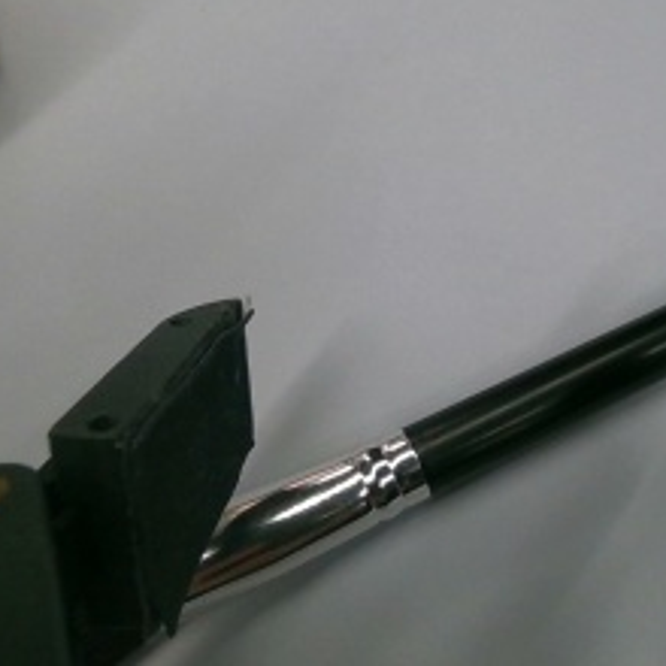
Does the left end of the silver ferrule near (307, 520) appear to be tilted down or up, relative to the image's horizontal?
down

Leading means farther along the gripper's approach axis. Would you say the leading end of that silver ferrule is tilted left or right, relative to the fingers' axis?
right

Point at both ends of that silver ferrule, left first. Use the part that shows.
(183, 584) and (419, 461)

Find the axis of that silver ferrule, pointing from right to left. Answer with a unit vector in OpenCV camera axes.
[-0.90, 0.43, -0.05]

